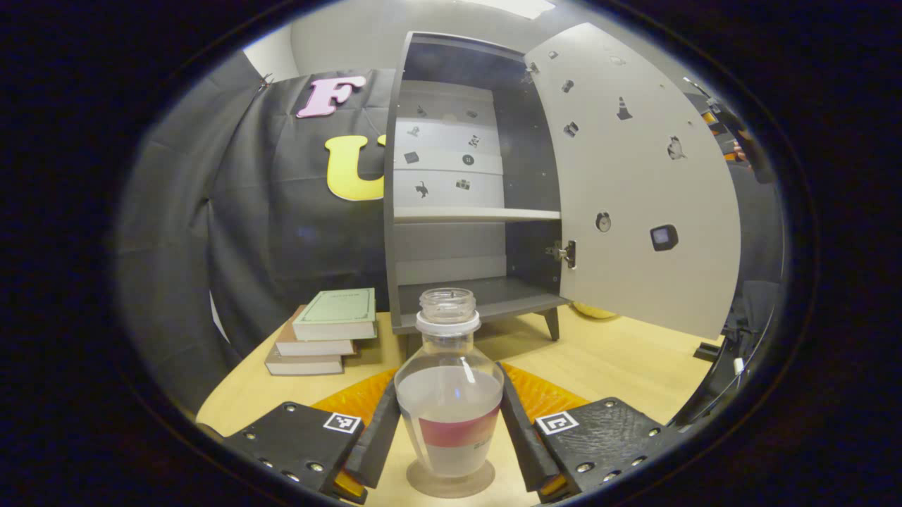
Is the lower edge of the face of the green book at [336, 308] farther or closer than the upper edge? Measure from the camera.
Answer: closer
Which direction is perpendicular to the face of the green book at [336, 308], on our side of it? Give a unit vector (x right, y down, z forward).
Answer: [-0.01, -0.99, -0.11]
